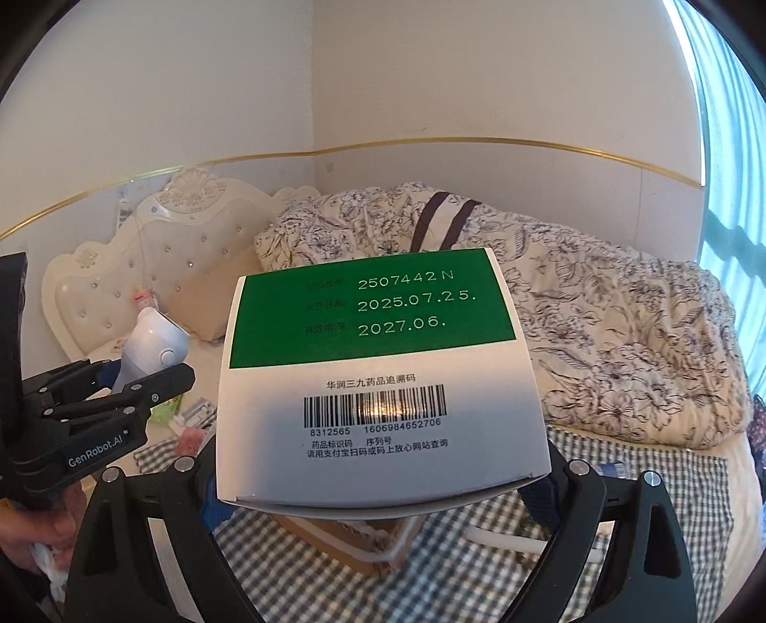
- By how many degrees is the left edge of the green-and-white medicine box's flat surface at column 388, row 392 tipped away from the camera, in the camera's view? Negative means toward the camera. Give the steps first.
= Normal (right, down, forward): [-0.04, -0.48, -0.87]
Result: 1
